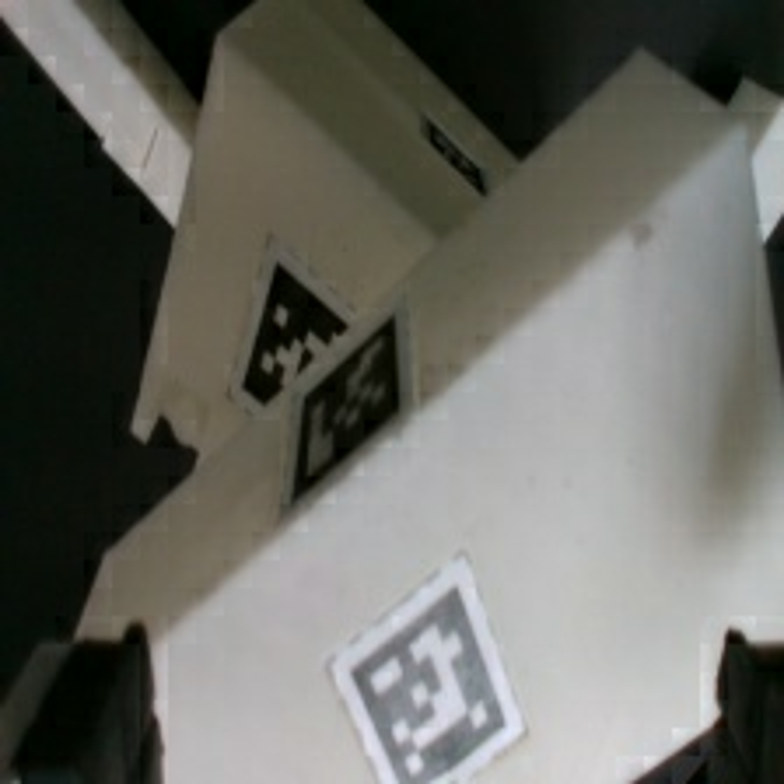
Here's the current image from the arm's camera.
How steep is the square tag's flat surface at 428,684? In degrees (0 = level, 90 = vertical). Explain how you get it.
Normal (right, down, forward): [0.02, 0.45, -0.89]
Up: [0.01, 0.46, -0.89]
Result: 1 degree.

